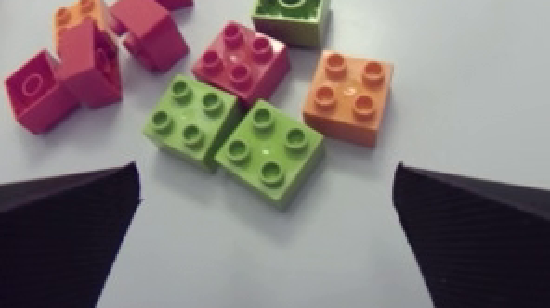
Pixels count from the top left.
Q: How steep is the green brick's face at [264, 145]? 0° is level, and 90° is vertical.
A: 1 deg
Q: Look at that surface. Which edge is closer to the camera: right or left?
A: the right edge
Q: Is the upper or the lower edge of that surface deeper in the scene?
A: the upper edge
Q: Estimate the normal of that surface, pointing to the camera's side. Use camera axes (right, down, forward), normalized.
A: [-0.16, -0.35, -0.92]
